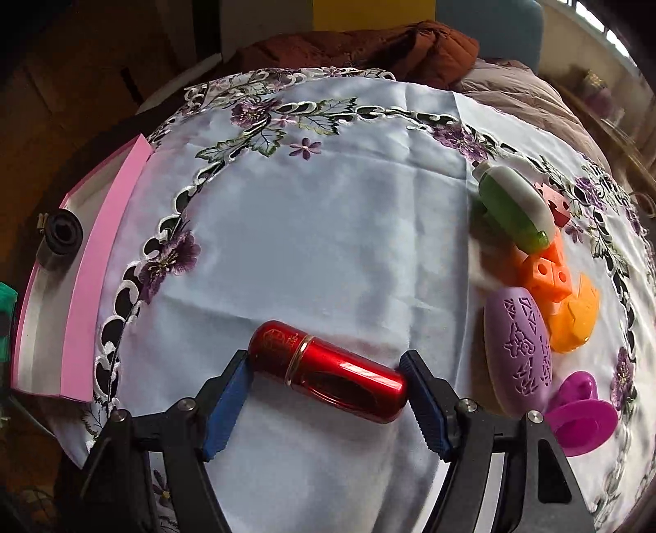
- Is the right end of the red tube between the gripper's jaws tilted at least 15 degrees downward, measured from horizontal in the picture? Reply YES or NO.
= YES
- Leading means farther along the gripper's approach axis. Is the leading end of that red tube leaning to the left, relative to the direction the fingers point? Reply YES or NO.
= YES
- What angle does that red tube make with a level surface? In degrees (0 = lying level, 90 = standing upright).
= 1 degree
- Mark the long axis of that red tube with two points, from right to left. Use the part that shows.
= x=404, y=405 and x=253, y=334
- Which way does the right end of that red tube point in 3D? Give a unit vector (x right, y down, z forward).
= x=0.90, y=0.37, z=-0.23
